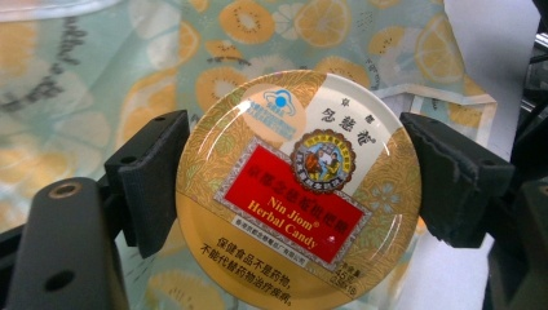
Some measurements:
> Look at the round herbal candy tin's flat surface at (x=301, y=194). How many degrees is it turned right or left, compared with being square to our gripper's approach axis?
right by 3 degrees
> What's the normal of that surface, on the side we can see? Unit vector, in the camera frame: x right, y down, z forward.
[0.04, 0.04, -1.00]
